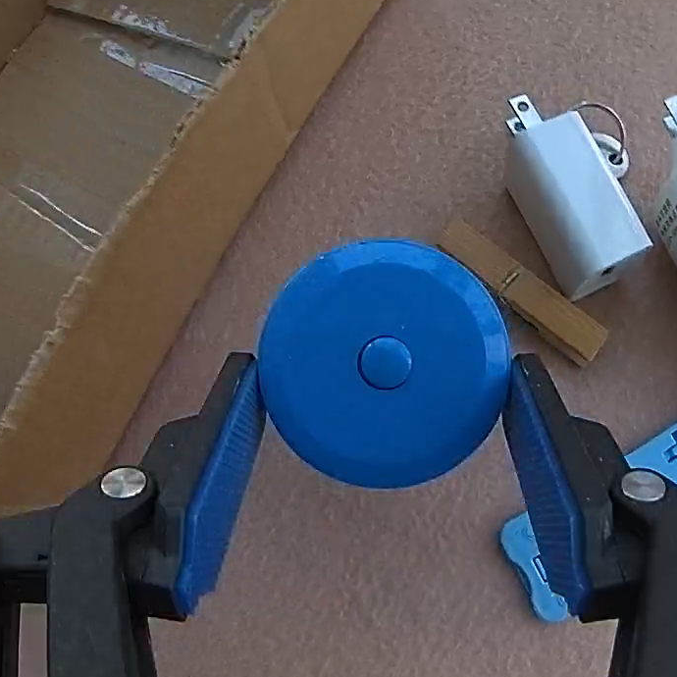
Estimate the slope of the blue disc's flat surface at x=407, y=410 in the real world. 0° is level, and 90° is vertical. 13°.
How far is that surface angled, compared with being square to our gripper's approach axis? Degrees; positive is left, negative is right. 2
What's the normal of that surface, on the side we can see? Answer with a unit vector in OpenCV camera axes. [-0.10, 0.03, -1.00]
